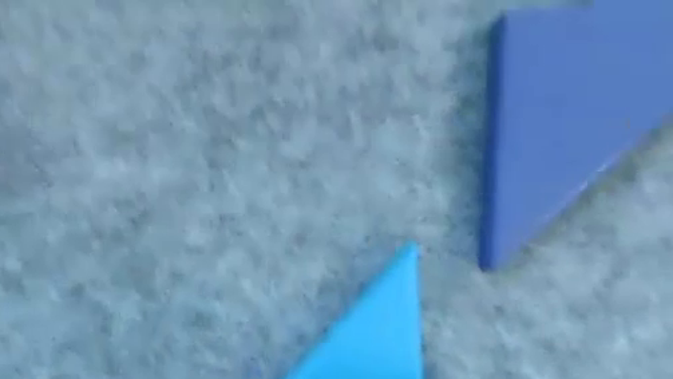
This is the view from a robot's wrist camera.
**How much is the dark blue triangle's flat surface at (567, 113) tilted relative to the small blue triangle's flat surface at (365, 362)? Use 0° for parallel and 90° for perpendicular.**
4°

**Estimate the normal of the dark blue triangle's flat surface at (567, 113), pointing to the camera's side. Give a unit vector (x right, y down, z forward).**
x=-0.04, y=-0.02, z=-1.00

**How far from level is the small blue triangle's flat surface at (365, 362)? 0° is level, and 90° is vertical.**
7°

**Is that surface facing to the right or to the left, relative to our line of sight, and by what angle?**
4° left

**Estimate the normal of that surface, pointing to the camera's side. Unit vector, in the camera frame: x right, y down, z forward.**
x=-0.11, y=-0.05, z=-0.99

